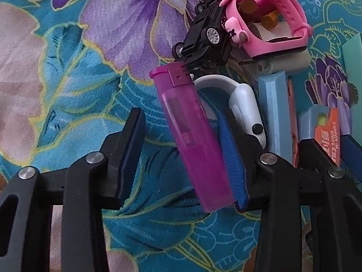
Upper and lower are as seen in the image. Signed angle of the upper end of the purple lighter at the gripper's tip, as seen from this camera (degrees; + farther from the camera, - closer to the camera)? 4
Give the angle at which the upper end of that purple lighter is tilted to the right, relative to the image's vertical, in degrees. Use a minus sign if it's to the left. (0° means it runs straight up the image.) -20
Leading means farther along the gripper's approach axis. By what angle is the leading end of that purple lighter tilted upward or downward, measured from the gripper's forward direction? 49° up
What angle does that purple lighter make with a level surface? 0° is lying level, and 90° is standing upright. 3°
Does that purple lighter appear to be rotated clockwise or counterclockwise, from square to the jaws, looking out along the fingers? CCW
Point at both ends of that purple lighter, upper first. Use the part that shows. (167, 63) and (221, 209)
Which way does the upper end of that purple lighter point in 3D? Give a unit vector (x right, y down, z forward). x=-0.33, y=-0.94, z=0.08
